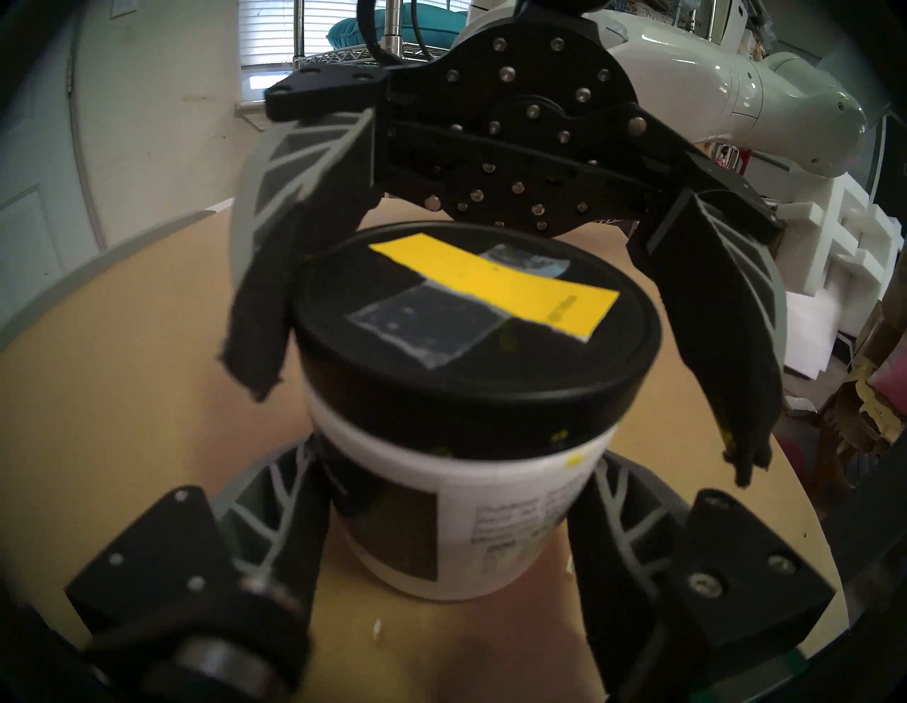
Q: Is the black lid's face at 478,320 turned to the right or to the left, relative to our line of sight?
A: Right
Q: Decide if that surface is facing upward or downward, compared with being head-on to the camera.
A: Up
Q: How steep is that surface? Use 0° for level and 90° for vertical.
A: 4 deg
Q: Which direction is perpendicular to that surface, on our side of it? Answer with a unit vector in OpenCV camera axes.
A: (0.08, -0.74, -0.67)
